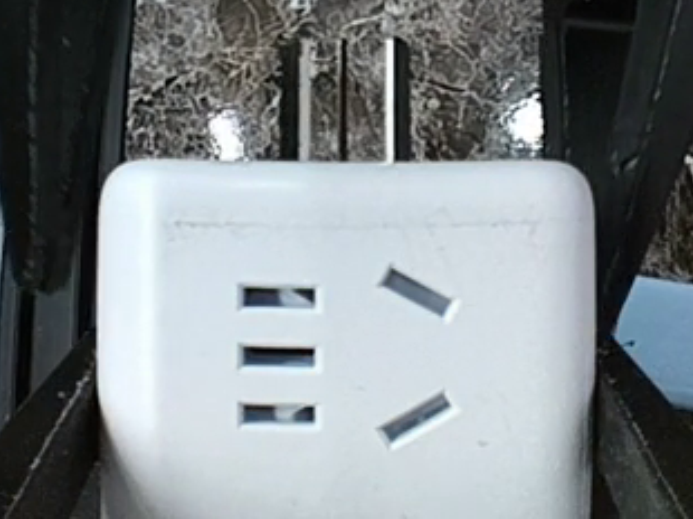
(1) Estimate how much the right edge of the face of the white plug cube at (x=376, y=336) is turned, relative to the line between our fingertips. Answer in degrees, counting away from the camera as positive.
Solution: 3
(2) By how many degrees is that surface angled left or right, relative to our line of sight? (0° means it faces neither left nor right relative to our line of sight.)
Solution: right by 5°
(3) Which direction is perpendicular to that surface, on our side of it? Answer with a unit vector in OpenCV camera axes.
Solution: x=0.04, y=0.05, z=-1.00
